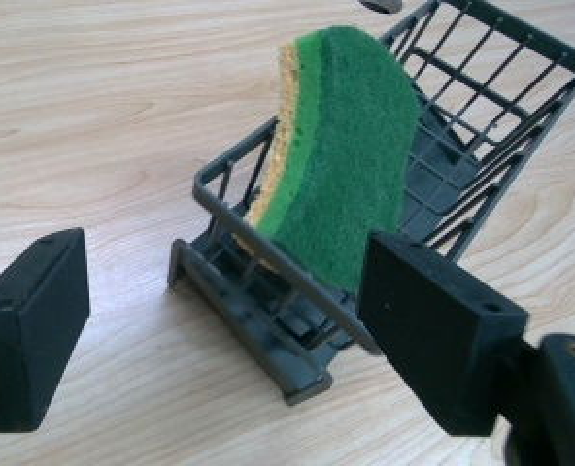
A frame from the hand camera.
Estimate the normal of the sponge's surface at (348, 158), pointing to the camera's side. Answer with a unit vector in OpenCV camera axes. (0.74, 0.05, -0.67)
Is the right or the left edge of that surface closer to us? Left
